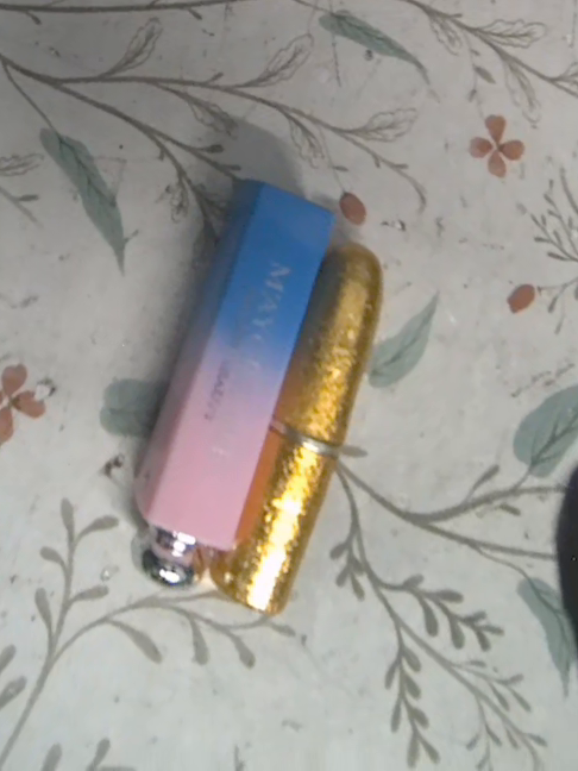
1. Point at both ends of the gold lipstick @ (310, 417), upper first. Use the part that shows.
(363, 248) and (251, 608)
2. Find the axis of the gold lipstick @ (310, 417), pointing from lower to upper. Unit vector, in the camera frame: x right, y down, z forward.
x=0.35, y=-0.92, z=-0.15
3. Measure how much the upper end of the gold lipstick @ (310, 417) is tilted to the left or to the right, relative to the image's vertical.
17 degrees to the right
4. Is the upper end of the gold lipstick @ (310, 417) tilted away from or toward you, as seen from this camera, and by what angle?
10 degrees toward me
